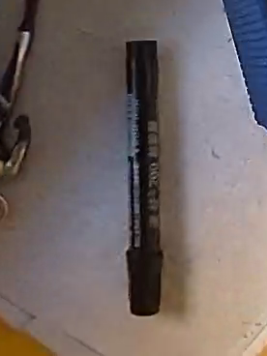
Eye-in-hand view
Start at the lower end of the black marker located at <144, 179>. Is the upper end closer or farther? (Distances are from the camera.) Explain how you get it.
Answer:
Ends: upper <142, 40>; lower <145, 316>
Axis, lower to upper (right, down, forward): x=-0.02, y=-0.98, z=-0.21
Result: closer
